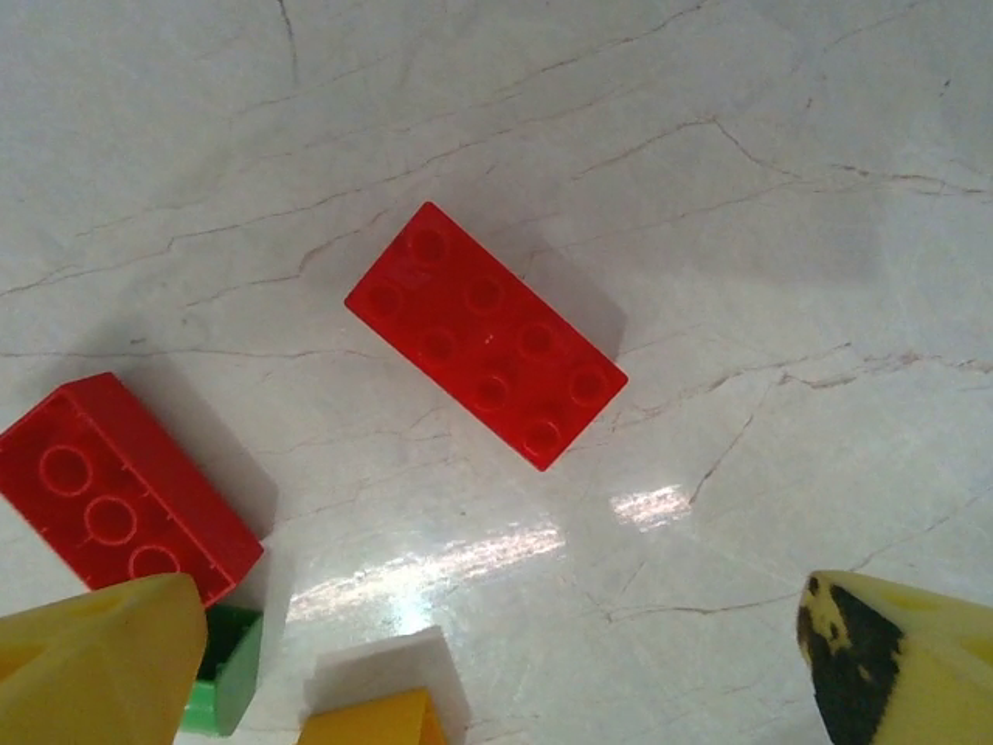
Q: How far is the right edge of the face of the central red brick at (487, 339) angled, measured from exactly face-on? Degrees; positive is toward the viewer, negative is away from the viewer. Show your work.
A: Normal (right, down, forward): [0.04, 0.11, -0.99]
Result: -2
